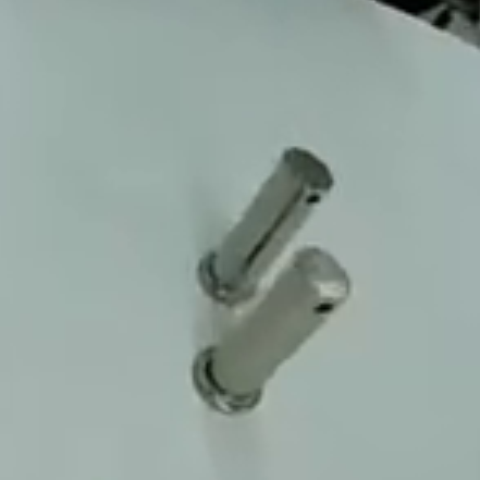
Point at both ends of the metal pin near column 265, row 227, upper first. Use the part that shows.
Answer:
column 316, row 156 and column 212, row 297
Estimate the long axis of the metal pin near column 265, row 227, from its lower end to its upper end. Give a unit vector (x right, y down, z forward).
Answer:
(0.47, -0.63, -0.62)
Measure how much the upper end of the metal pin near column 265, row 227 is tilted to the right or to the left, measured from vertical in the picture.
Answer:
37 degrees to the right
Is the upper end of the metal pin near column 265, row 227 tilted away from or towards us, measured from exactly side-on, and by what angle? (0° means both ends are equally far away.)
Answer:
37 degrees towards us
